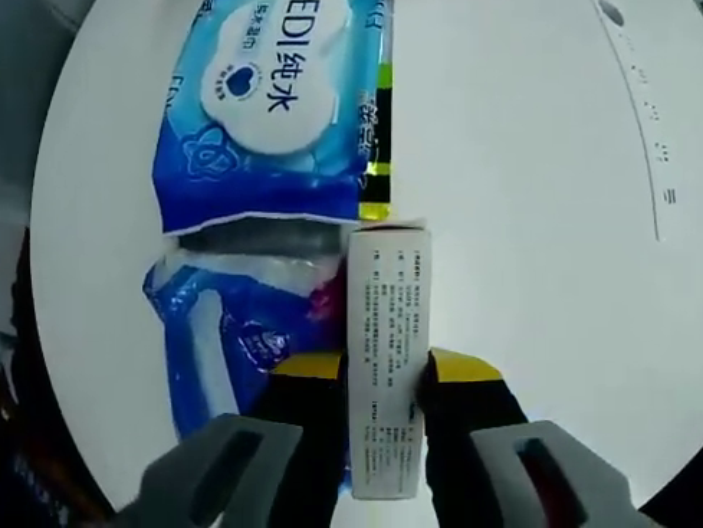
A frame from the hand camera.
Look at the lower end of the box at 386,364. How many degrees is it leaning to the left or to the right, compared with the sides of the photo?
0 degrees

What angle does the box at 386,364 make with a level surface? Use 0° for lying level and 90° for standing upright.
6 degrees

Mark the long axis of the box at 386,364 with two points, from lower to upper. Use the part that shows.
386,499 and 386,226

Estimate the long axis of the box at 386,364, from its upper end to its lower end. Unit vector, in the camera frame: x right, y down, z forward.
x=-0.02, y=1.00, z=-0.05

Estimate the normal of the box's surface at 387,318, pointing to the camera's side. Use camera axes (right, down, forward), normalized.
x=-0.09, y=-0.07, z=-0.99

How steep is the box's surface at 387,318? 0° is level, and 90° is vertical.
9 degrees

